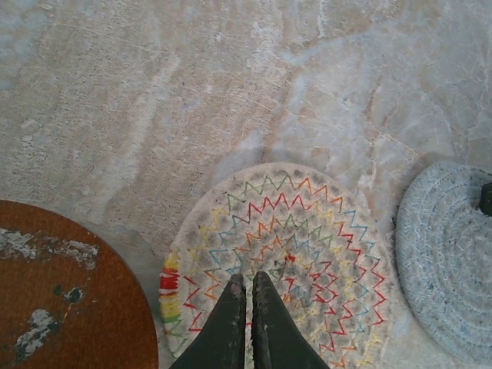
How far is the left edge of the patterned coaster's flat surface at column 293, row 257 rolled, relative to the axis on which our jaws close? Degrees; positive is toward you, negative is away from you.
21

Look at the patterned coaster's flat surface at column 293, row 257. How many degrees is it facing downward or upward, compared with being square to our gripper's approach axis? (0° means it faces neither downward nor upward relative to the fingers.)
38 degrees upward

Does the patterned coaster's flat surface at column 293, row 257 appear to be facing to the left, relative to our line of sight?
no

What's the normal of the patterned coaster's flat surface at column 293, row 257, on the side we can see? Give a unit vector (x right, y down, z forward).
x=0.35, y=-0.17, z=-0.92

